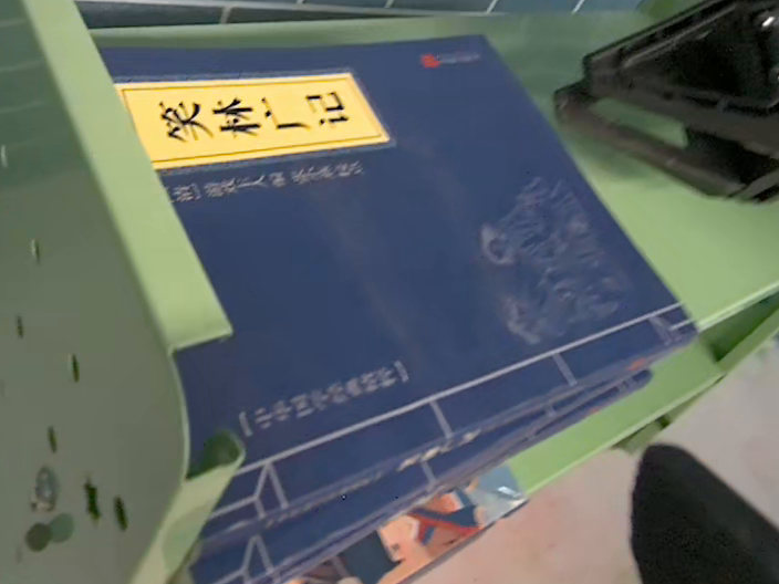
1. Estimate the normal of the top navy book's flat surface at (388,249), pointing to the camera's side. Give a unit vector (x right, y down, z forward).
(0.44, -0.49, -0.75)
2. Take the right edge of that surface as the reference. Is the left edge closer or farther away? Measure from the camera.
closer
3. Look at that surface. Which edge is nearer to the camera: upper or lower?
lower
